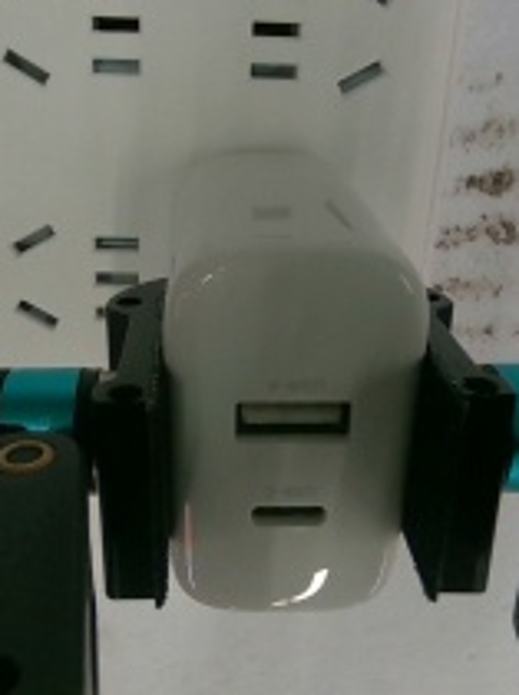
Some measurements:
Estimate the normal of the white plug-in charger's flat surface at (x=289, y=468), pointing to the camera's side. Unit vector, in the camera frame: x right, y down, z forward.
x=0.12, y=0.40, z=-0.91
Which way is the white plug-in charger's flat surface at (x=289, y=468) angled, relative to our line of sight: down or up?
down
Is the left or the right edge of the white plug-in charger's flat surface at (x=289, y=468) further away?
right
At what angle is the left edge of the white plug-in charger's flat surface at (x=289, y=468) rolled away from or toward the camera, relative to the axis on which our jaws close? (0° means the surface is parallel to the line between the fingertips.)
2° toward
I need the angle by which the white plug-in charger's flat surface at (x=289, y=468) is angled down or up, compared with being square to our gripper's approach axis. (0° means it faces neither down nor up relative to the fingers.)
2° down
